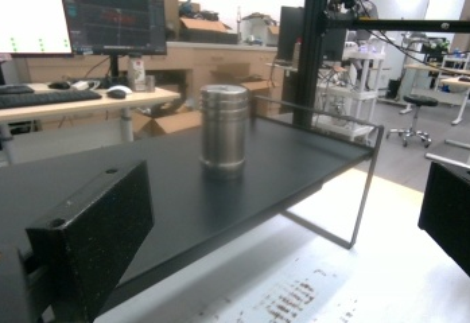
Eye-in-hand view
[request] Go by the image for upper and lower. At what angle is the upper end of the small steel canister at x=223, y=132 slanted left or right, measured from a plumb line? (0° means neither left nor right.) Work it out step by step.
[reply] Ends: upper x=223, y=85; lower x=223, y=178
Axis, lower to upper (right, down, forward): x=0.01, y=-0.92, z=-0.39
Up: x=0.03, y=-0.92, z=-0.39
Result: 1° left.
